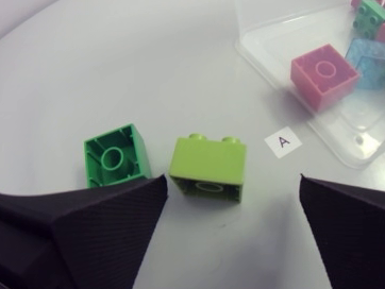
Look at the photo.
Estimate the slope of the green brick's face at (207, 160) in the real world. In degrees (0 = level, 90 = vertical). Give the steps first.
Normal (right, down, forward): [-0.16, -0.40, -0.90]
Up: [-0.16, -0.45, -0.88]
Result: 3°
